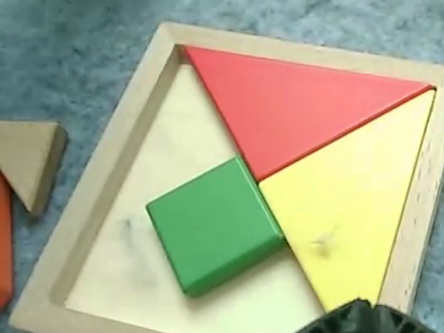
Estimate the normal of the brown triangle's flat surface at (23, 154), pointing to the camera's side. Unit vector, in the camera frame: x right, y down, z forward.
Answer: (-0.29, -0.47, -0.83)
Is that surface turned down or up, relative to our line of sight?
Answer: Up.
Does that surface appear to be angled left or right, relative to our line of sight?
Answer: Left.
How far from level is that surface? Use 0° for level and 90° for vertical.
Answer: 5°.
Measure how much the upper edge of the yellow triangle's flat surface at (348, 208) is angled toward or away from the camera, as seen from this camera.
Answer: Away by 24°.
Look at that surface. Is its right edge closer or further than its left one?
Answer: Closer.
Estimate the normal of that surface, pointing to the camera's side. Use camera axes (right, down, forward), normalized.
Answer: (-0.35, -0.46, -0.81)
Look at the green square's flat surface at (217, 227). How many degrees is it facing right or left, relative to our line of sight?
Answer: Left by 24°.
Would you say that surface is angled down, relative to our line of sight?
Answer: No.
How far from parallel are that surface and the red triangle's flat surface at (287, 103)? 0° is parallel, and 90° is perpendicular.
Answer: 2°.
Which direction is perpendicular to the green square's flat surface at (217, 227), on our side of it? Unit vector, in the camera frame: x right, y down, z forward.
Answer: (-0.37, -0.46, -0.81)
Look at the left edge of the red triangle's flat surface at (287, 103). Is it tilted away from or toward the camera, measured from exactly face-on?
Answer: Away.
